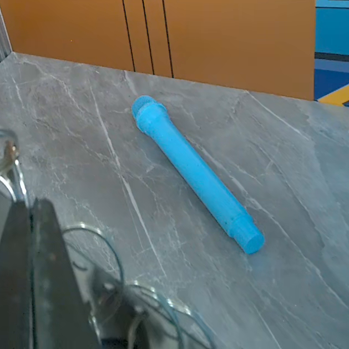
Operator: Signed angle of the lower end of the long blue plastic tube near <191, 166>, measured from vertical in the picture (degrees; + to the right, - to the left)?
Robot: 39
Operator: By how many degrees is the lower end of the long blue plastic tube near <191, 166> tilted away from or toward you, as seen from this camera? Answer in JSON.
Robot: {"direction": "toward", "degrees": 35}
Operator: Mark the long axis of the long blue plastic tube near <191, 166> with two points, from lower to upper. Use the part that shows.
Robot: <258, 250> and <137, 98>
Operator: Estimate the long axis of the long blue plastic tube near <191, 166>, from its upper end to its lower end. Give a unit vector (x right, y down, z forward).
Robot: (0.50, 0.66, -0.56)
